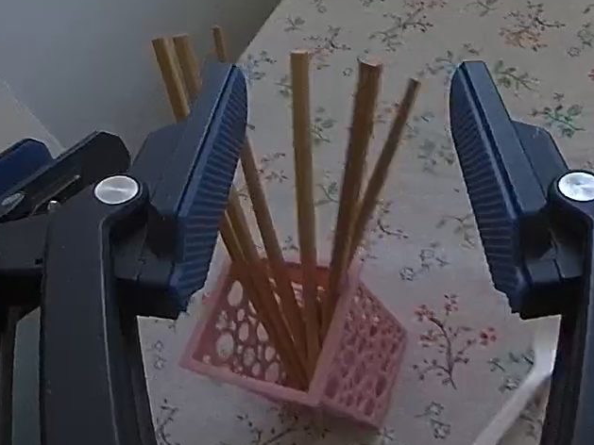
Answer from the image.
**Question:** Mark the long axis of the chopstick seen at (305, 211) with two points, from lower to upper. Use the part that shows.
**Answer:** (314, 368) and (299, 51)

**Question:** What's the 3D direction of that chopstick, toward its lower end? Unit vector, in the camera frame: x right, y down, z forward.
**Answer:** [0.04, 0.90, 0.44]

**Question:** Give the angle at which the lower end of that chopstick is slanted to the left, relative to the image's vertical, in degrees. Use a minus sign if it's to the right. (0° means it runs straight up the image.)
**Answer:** -3

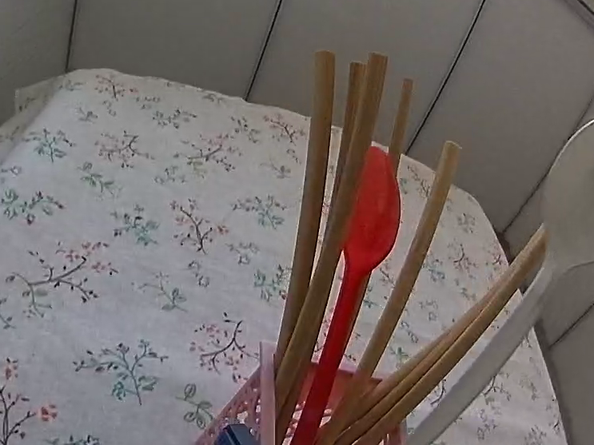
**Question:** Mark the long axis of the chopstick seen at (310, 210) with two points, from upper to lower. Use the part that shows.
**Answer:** (326, 51) and (279, 369)

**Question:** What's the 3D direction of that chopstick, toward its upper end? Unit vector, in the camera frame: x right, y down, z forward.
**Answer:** [0.17, -0.98, -0.10]

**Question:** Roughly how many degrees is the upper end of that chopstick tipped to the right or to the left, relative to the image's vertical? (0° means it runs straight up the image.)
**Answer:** Right by 8 deg.

